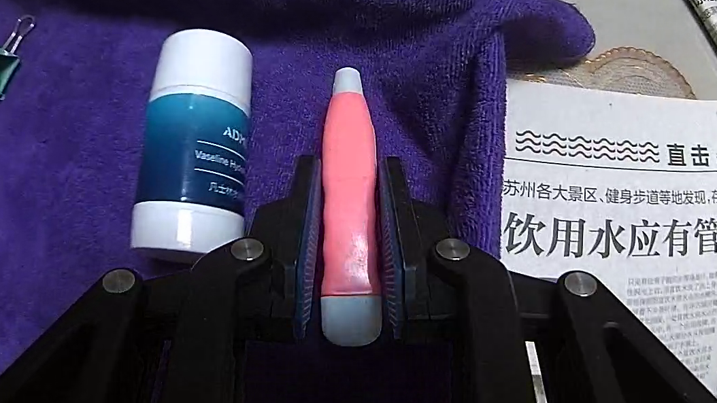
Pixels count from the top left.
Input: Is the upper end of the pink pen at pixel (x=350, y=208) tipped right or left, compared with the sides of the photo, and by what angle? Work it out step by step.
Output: Ends: upper (x=347, y=68); lower (x=353, y=346)
Result: left by 1°
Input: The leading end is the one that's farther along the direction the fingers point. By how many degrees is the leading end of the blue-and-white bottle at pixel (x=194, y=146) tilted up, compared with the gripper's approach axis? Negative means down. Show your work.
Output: Ends: upper (x=209, y=29); lower (x=187, y=263)
Axis, lower to upper (right, down, forward): [-0.07, -0.97, 0.24]
Fingers: [-0.02, -0.55, 0.83]
Result: 42
